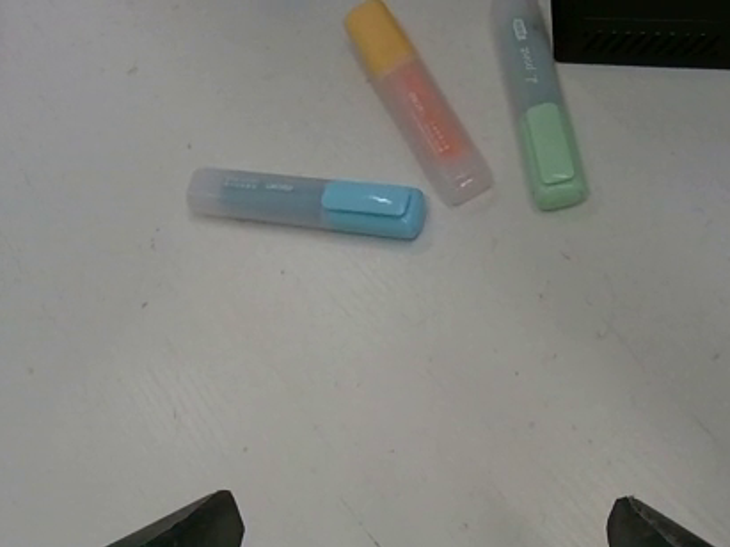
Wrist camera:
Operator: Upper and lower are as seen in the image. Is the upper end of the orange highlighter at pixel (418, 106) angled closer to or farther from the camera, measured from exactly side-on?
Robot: farther from the camera
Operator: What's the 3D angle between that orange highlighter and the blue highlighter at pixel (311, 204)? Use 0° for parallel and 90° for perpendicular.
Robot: 50 degrees
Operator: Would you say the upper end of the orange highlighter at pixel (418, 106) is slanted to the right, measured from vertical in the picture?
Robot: nope
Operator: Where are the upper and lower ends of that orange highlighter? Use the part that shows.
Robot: (360, 4) and (471, 198)
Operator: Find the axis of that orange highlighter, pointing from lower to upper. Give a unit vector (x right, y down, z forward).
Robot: [-0.41, -0.79, 0.45]
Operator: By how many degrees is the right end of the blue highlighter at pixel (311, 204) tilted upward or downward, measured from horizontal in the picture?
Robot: downward by 6 degrees
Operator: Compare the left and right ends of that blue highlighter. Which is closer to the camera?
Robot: the right end
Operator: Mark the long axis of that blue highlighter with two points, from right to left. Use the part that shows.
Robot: (425, 216) and (189, 191)
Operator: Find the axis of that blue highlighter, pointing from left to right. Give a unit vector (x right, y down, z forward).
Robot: [0.90, 0.11, -0.43]
